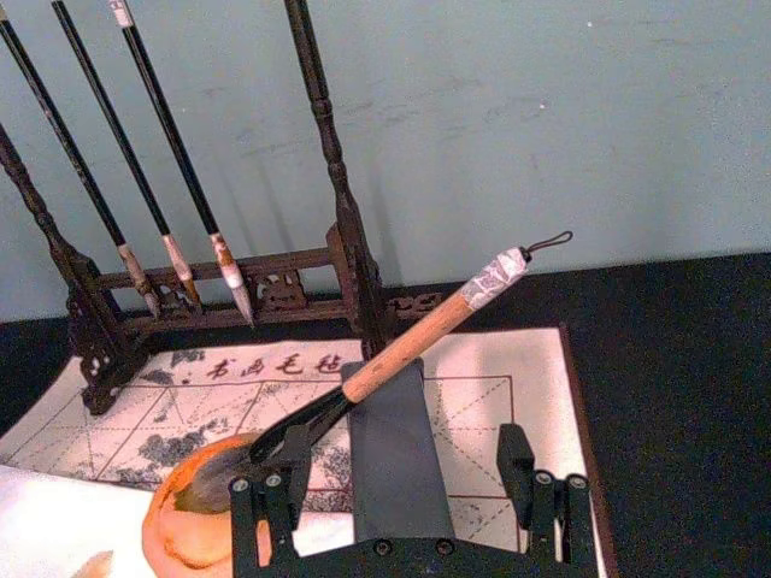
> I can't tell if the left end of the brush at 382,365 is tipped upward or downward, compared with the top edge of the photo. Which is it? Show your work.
Ends: left 178,512; right 568,228
Result: downward
